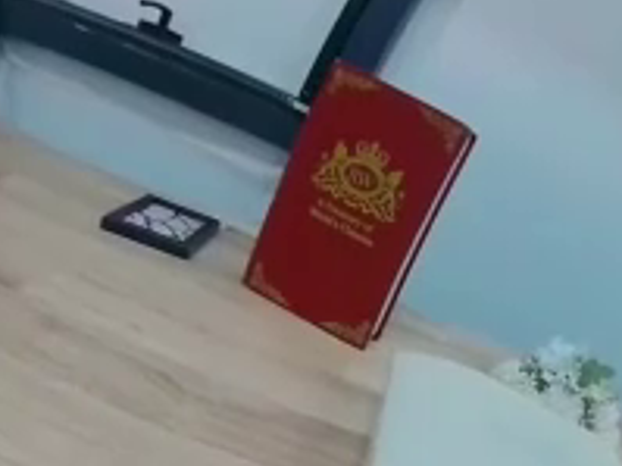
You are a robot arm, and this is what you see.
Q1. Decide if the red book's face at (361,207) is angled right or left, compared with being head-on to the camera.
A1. left

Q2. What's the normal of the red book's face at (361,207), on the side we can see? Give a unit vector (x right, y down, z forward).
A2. [-0.47, 0.02, -0.88]

